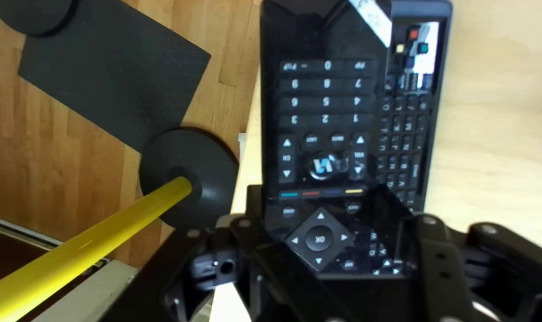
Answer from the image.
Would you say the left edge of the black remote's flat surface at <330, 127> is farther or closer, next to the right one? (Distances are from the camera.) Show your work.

Normal (right, down, forward): x=0.11, y=0.22, z=-0.97
Result: closer

